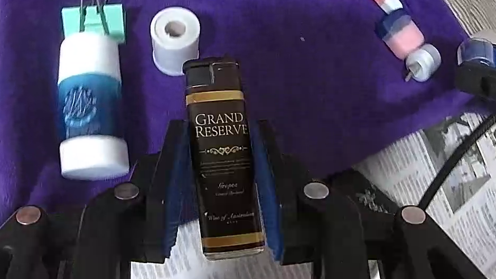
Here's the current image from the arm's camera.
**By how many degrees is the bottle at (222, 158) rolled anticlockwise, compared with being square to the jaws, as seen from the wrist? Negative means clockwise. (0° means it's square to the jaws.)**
5

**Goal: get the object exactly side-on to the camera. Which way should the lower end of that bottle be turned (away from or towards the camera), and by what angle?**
turn it away from the camera by 8 deg

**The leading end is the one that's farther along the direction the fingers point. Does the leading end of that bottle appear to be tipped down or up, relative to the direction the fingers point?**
up

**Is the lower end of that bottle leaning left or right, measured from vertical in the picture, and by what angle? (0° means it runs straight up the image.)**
right by 4 deg

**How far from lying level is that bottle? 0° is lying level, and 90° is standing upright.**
3 deg

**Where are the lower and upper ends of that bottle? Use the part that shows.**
(229, 258) and (214, 57)

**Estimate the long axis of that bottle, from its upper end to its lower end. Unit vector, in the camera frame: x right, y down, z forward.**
x=0.10, y=0.98, z=-0.17

